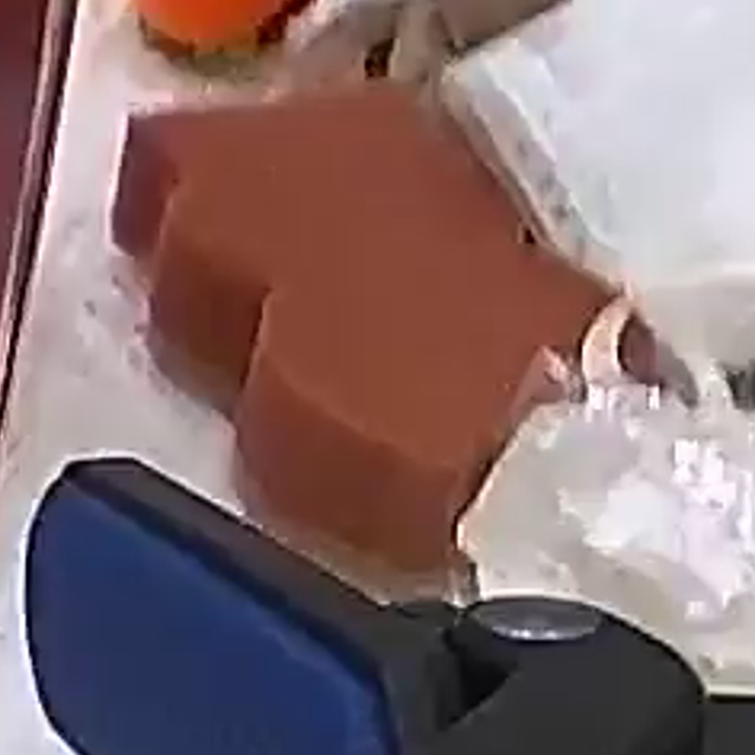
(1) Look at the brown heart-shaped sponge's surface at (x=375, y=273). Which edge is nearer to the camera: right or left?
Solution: the left edge
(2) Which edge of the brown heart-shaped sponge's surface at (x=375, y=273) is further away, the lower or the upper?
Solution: the upper edge
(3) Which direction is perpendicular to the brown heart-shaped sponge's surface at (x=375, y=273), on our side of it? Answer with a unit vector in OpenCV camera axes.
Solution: (0.13, -0.80, -0.58)
